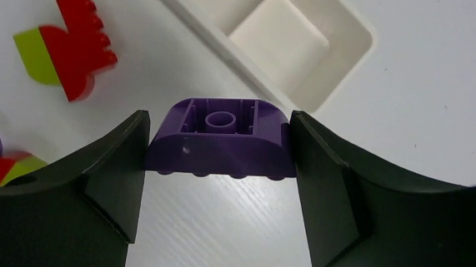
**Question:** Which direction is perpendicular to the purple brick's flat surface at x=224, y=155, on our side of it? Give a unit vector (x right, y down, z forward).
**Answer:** (-0.02, 0.43, -0.90)

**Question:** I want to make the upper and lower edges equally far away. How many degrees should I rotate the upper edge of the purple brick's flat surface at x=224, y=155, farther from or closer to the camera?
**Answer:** Turn it farther from the camera by 29 degrees.

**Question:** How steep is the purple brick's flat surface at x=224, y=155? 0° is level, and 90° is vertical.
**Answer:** 23 degrees.

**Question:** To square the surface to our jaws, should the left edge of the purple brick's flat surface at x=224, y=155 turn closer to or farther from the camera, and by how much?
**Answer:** Turn it closer to the camera by 3 degrees.

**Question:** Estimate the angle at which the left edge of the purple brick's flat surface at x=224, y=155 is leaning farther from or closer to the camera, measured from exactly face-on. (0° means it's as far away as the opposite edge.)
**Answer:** Farther by 4 degrees.

